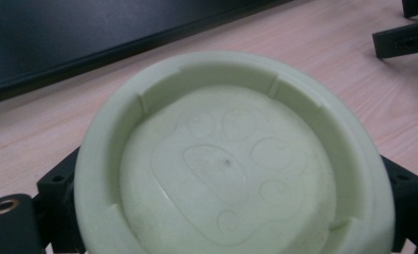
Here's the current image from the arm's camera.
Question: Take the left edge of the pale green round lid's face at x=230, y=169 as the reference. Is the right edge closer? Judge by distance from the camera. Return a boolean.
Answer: False

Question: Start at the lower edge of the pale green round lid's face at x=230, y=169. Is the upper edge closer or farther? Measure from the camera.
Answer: Farther

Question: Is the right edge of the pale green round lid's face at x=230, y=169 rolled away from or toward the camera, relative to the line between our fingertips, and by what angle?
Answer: 1° away from the camera

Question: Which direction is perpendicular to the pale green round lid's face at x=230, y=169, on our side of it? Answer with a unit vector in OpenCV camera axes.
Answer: [0.08, -0.51, -0.86]

